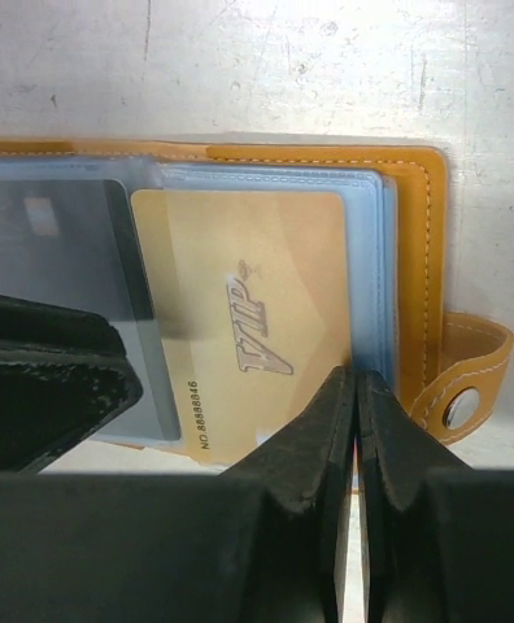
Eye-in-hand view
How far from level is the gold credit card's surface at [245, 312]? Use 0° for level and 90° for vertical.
2°
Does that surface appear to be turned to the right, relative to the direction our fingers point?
no
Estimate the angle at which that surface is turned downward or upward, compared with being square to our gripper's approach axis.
25° upward
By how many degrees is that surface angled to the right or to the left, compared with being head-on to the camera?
27° to the left
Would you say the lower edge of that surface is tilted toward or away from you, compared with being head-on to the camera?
away from me
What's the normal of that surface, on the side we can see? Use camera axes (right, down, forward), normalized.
(-0.39, 0.42, -0.82)
